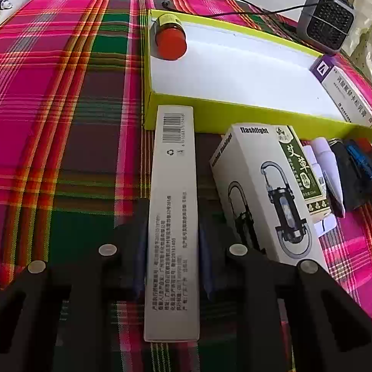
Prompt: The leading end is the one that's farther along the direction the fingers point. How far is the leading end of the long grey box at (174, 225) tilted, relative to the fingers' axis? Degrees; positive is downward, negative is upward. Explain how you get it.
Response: Ends: upper (176, 105); lower (171, 343)
Axis, lower to upper (right, down, forward): [-0.01, -0.89, 0.46]
Fingers: [-0.06, -0.44, 0.90]
Result: -37

